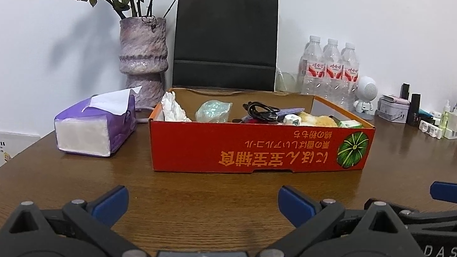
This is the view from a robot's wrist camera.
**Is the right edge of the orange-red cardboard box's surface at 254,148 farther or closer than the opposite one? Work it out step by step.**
Normal (right, down, forward): [0.11, 0.38, -0.92]
Result: farther

